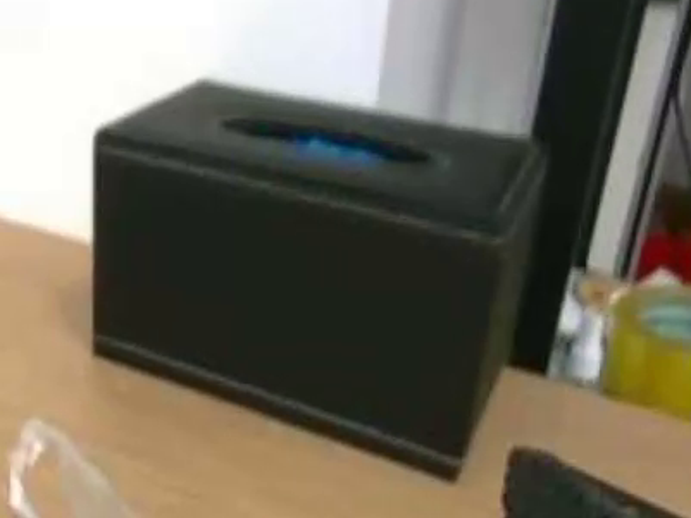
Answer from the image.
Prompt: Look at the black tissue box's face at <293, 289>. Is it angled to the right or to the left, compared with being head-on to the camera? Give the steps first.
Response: Normal (right, down, forward): (-0.29, 0.26, -0.92)
Result: left

